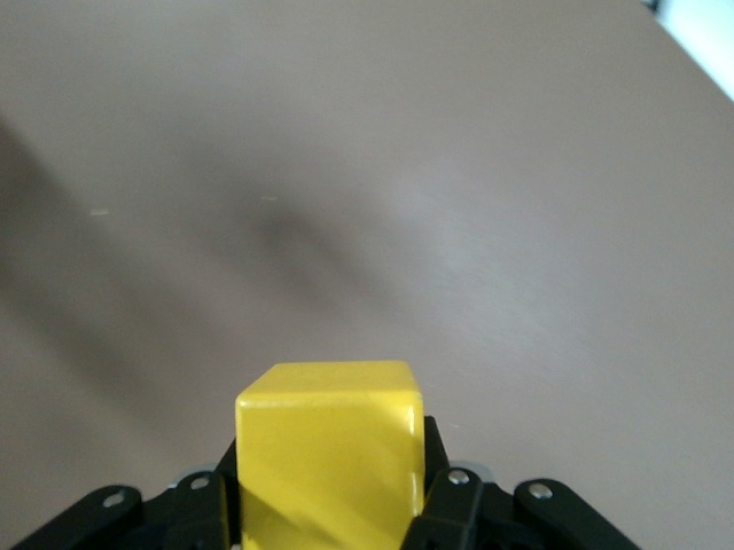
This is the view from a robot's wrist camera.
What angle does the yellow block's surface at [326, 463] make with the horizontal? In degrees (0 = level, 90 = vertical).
7 degrees
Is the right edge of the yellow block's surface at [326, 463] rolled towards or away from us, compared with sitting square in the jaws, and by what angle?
towards us by 2 degrees
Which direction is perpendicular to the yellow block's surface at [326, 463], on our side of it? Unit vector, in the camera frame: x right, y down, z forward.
(-0.03, -0.03, -1.00)
